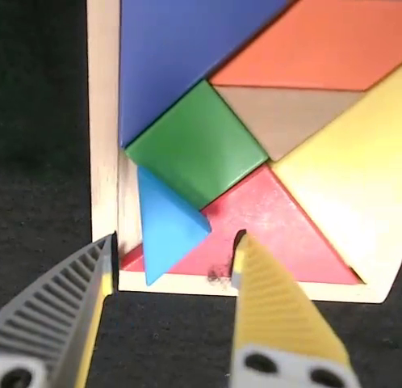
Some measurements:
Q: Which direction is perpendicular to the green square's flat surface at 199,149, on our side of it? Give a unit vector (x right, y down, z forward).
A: x=0.13, y=0.42, z=-0.90
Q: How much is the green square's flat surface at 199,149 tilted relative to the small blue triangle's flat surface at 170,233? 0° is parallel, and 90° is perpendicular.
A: 4 degrees
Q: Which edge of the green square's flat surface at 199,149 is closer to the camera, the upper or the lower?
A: upper
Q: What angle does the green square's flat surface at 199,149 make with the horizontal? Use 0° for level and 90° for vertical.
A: 3 degrees
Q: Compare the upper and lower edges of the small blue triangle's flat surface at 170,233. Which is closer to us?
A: upper
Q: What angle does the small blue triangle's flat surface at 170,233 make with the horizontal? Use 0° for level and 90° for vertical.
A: 6 degrees
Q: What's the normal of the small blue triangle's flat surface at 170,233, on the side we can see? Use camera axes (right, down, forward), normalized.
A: x=0.11, y=0.35, z=-0.93
